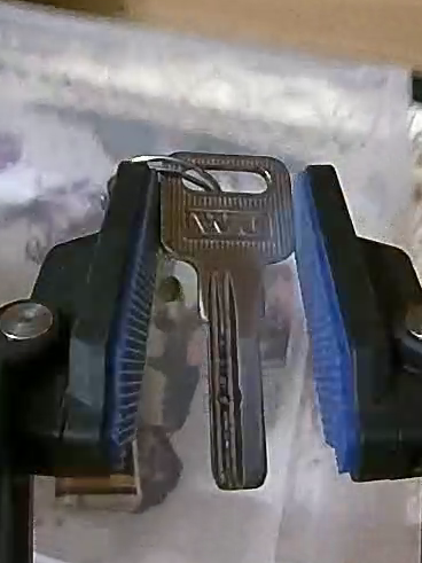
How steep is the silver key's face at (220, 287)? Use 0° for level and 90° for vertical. 11 deg
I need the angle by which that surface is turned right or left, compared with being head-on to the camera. Right by 4 deg
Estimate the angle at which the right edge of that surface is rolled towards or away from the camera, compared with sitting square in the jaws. Away by 3 deg
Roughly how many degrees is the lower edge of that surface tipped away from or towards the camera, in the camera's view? Towards by 21 deg
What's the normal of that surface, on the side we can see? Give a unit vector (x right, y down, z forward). (0.05, -0.37, -0.93)
